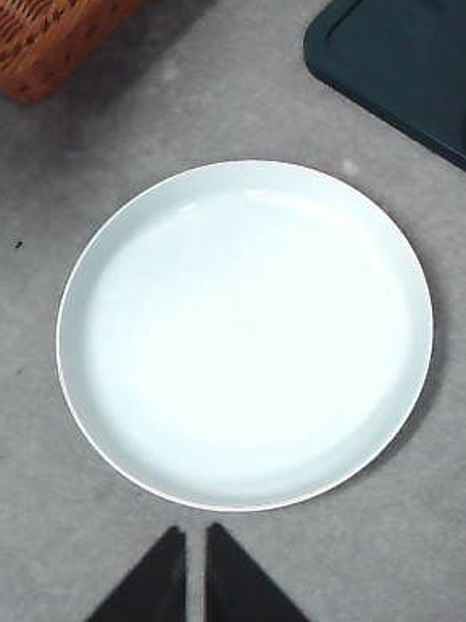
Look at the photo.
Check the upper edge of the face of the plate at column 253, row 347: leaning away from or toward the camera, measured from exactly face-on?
away
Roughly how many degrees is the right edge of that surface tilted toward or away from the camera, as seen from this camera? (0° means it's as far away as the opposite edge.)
5 degrees toward
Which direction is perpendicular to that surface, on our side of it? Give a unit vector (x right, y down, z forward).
(-0.11, -0.39, -0.91)
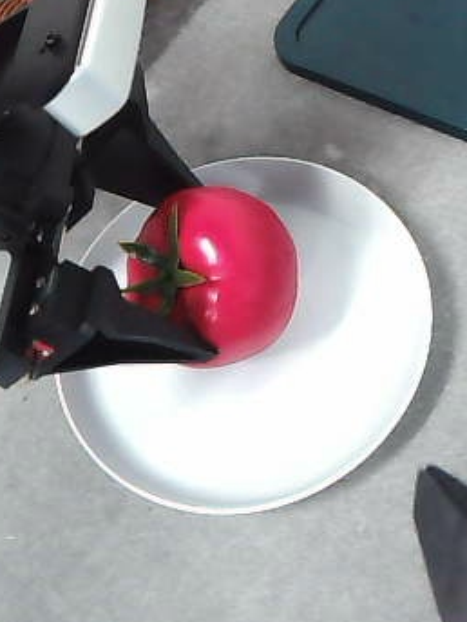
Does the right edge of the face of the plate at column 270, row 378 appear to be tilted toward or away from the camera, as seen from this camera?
toward
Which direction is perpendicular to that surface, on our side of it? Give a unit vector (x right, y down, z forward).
(-0.26, -0.41, -0.87)
